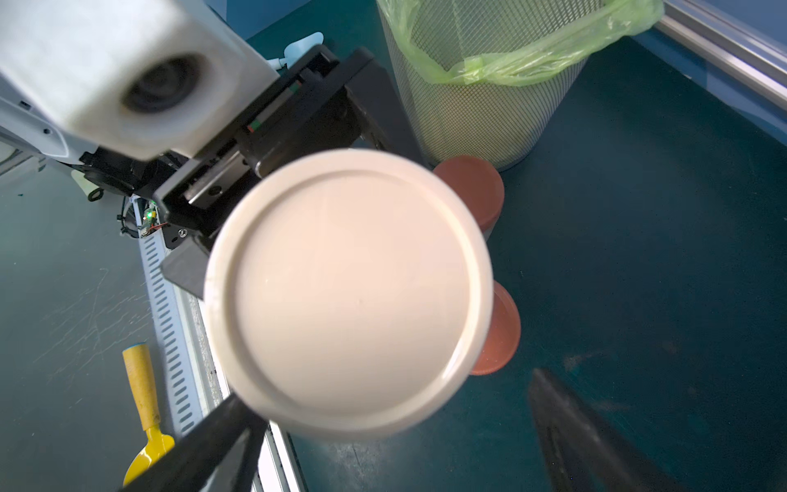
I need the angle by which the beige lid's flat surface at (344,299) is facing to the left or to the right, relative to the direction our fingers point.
Right by 7 degrees
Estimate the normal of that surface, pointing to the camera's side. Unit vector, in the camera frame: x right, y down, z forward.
(0.11, -0.01, -0.99)
